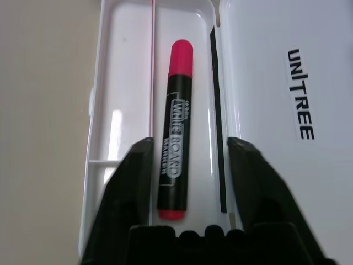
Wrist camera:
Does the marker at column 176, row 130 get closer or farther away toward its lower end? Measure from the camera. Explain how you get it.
Ends: lower column 172, row 220; upper column 181, row 39
Axis, upper to lower (right, down, forward): [-0.05, 0.96, -0.27]
Result: Closer.
